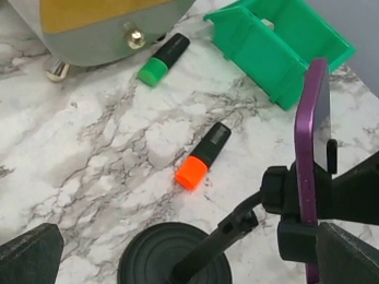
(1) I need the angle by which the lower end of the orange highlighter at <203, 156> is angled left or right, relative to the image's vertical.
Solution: 35 deg left.
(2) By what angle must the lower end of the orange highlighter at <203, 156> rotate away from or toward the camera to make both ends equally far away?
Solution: Turn it 42 deg away from the camera.
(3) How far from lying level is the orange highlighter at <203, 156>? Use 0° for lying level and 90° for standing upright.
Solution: 1 deg.
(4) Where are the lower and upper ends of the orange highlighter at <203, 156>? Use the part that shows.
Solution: <182, 186> and <225, 125>
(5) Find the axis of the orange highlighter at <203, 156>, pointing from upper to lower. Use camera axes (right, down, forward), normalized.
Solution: [-0.46, 0.59, -0.67]
